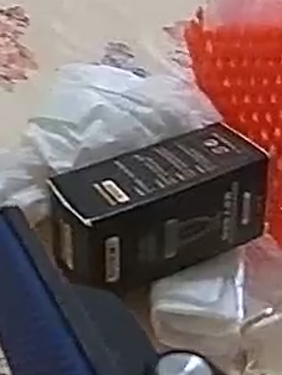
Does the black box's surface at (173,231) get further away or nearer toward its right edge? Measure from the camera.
further away

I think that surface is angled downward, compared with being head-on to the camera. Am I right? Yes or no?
yes

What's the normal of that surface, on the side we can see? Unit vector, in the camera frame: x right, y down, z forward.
(0.49, 0.41, -0.77)

